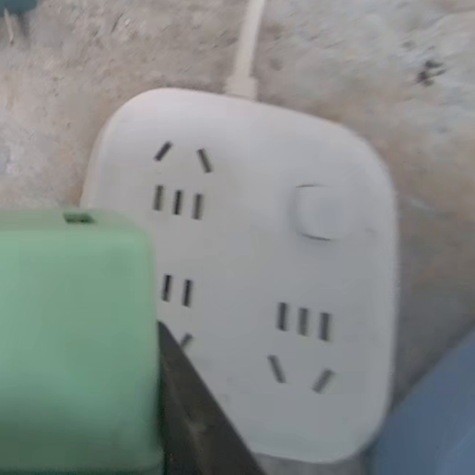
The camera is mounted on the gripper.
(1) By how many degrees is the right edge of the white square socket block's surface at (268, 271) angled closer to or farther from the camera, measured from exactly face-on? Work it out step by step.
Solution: Normal (right, down, forward): [0.35, 0.04, -0.93]
Result: farther from the camera by 24°
